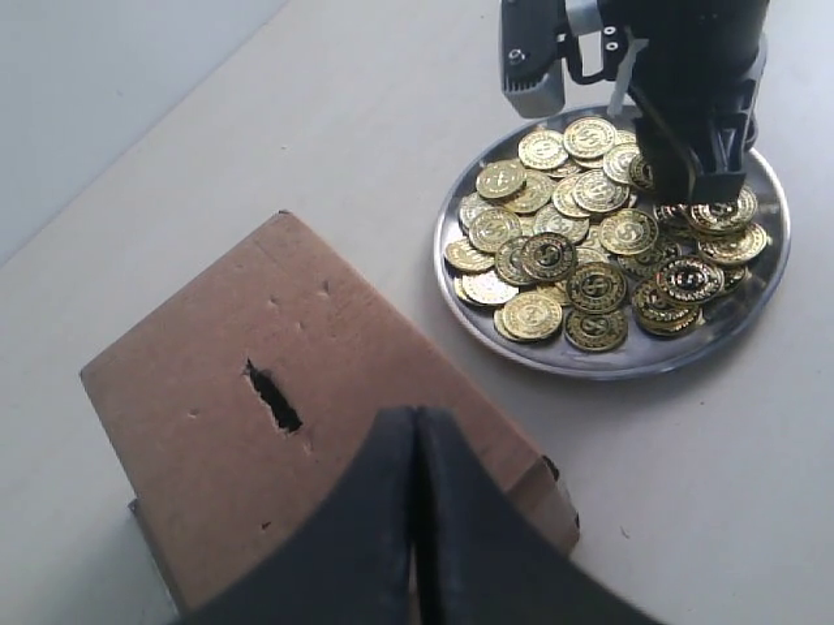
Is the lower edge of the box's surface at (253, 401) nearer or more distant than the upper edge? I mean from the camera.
Nearer.
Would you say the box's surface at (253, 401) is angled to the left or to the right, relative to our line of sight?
Left.
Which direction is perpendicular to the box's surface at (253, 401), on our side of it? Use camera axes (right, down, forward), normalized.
[-0.29, -0.49, -0.82]
